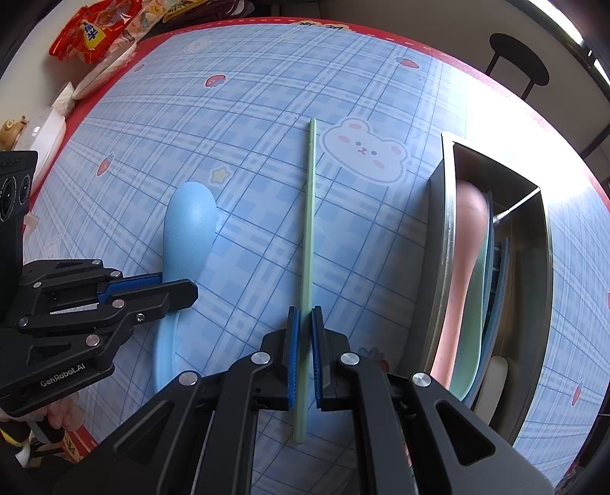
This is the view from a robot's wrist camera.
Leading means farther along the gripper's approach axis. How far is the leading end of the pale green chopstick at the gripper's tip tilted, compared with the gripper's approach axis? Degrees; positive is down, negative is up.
-61

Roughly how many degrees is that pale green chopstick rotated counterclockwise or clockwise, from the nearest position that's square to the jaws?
3 degrees clockwise

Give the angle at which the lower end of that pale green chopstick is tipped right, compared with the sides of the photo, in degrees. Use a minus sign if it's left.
-2

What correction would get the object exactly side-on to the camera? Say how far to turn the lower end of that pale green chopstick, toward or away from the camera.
turn it 11 degrees away from the camera

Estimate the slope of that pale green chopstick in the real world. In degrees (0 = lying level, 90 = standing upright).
1 degree

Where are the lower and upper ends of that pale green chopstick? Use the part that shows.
x=299, y=443 and x=313, y=118

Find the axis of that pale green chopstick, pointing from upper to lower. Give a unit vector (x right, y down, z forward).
(-0.04, 0.96, -0.26)

